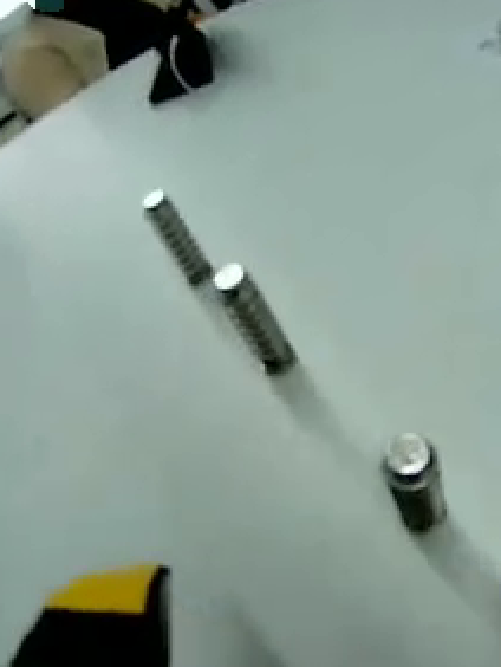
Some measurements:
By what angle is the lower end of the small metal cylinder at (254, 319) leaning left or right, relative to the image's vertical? Right by 31°.
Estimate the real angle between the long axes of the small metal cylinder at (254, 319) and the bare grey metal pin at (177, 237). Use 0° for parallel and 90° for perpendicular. 2°.
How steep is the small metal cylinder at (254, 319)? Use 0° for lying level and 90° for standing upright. 89°.
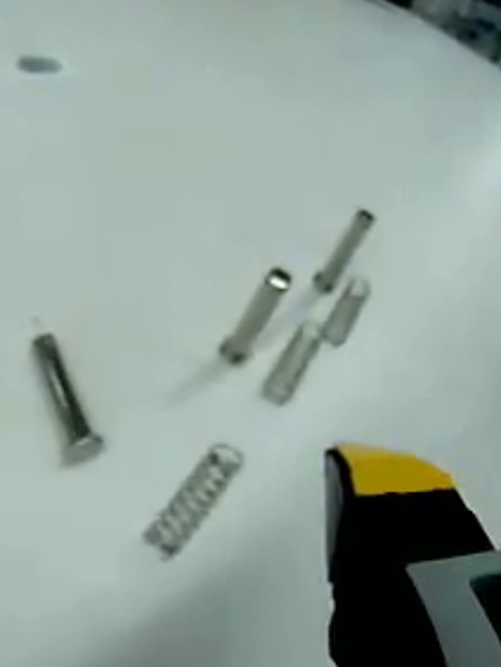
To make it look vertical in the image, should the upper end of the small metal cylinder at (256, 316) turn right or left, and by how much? Turn it left by 32°.
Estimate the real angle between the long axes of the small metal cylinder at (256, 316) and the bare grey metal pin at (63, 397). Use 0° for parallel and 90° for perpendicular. 88°.
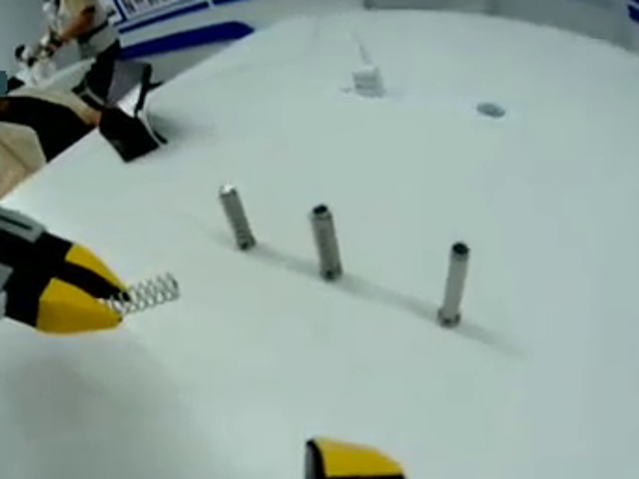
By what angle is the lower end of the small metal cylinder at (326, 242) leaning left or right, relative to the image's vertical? Right by 10°.
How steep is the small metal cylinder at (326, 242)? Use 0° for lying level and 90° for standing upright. 89°.
